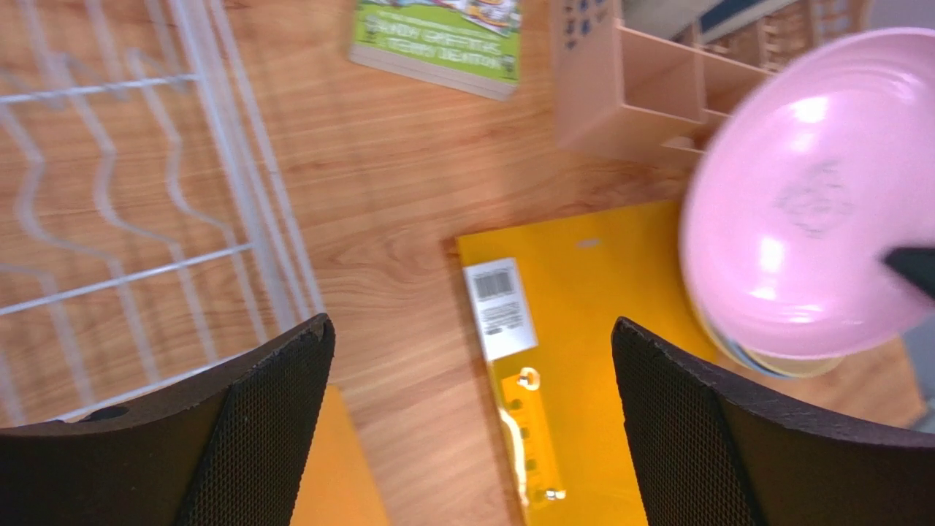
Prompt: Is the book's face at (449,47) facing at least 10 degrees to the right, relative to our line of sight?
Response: yes

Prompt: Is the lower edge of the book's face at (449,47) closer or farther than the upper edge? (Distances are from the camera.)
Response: closer

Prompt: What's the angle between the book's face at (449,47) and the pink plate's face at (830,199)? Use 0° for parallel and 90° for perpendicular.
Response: 39 degrees

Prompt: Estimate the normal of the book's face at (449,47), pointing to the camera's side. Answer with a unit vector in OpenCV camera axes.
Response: x=0.36, y=-0.14, z=-0.92

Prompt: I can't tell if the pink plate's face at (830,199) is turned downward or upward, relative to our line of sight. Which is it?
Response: down

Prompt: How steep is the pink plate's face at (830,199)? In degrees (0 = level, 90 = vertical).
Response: 39 degrees

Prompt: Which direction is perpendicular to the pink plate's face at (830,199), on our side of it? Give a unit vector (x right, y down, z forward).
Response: x=-0.11, y=0.32, z=-0.94

